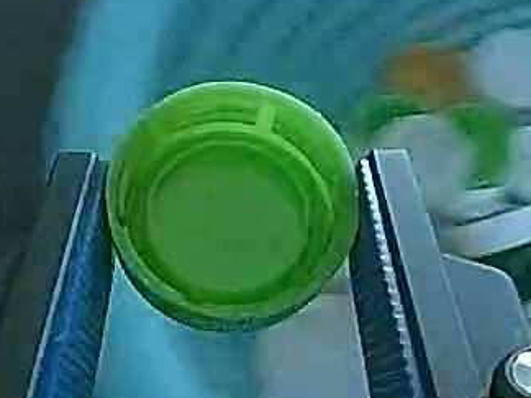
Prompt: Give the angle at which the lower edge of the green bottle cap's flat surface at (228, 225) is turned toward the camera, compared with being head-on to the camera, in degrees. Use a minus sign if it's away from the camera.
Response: 5

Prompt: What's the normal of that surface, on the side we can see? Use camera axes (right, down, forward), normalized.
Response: (0.02, -0.11, -0.99)

